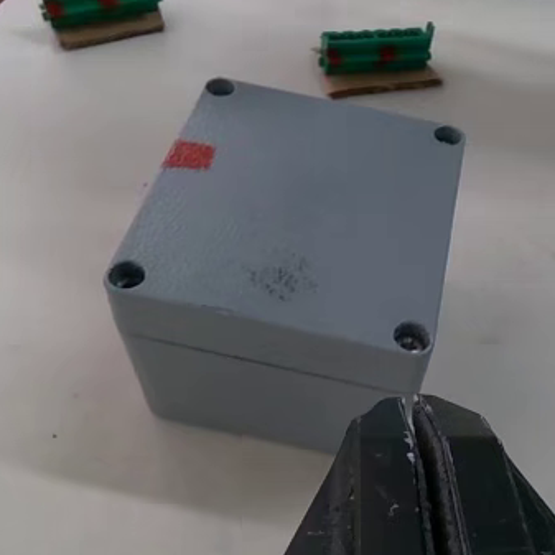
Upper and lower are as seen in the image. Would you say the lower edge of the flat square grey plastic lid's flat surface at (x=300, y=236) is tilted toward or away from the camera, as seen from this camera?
Toward the camera.

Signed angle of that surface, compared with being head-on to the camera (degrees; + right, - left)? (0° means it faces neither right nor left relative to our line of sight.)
4

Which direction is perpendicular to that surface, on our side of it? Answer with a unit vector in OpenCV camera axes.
x=0.02, y=-0.65, z=-0.76

